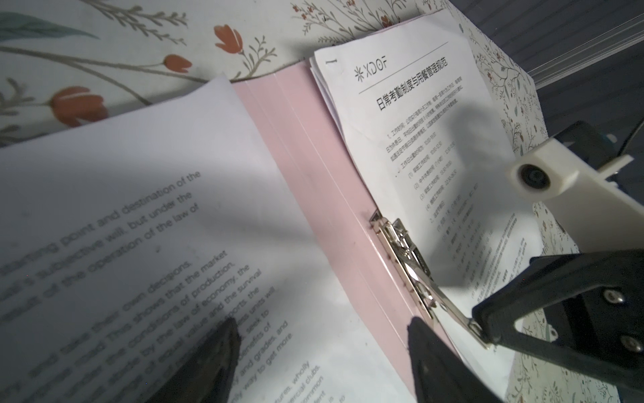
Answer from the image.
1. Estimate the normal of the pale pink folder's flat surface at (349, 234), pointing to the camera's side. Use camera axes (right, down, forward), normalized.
[0.55, -0.18, -0.82]
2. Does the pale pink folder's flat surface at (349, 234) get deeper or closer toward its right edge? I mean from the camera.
deeper
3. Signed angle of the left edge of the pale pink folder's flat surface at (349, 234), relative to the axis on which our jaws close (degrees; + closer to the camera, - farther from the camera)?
33
